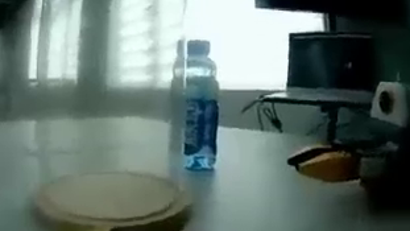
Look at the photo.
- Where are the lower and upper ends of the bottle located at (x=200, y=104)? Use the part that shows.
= (x=200, y=169) and (x=199, y=40)
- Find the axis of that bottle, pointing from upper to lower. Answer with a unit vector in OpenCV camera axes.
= x=0.00, y=1.00, z=0.03
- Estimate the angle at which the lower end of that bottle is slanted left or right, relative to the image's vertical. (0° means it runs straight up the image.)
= 0 deg
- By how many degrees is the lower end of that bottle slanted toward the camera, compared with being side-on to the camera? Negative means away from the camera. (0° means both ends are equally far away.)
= 0
